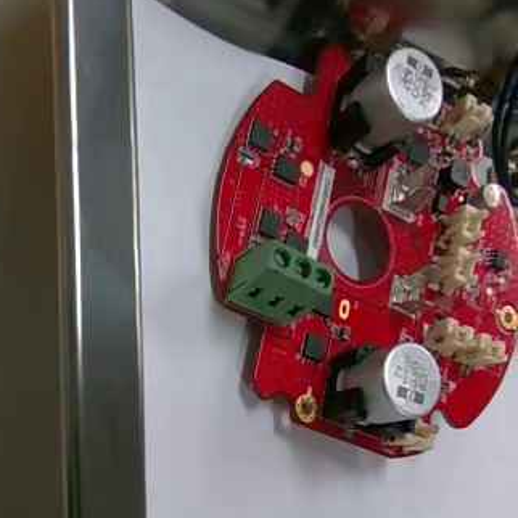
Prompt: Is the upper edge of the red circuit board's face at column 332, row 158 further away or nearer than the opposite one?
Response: further away

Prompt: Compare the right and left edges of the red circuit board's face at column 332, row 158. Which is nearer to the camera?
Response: the left edge

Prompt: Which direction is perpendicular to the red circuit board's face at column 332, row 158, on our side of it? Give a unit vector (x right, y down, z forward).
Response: x=0.49, y=-0.26, z=-0.83

